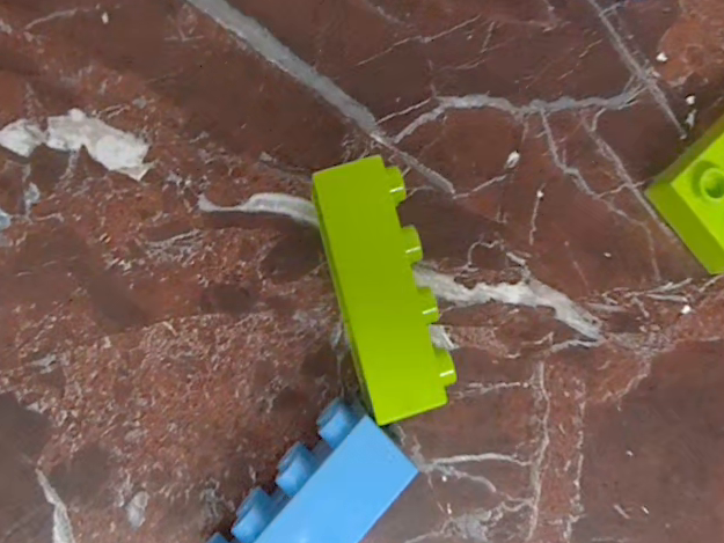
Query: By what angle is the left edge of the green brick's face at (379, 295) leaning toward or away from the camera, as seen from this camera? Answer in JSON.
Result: {"direction": "toward", "degrees": 5}
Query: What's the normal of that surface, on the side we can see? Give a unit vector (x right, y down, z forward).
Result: [0.07, -0.02, -1.00]
